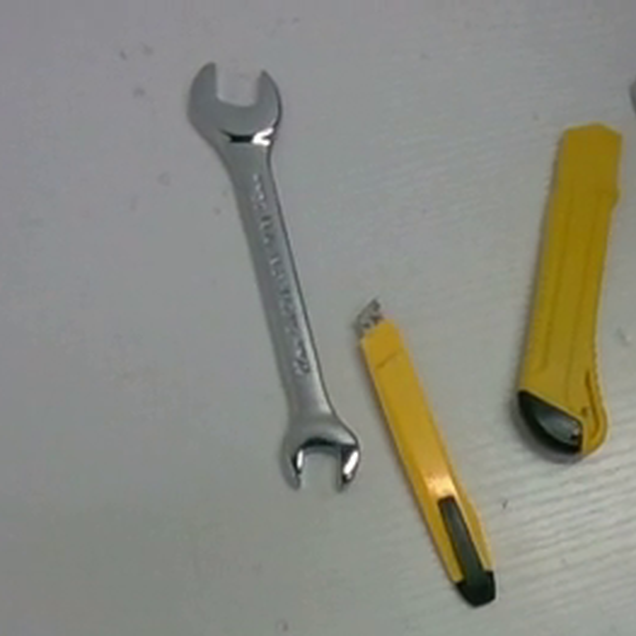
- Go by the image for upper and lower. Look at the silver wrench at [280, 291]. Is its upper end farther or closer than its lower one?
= Farther
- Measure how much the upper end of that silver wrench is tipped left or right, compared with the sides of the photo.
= 14° left
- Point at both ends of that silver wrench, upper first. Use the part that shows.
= [221, 62] and [331, 489]
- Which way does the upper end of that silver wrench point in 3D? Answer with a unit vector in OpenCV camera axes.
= [-0.20, -0.92, 0.35]
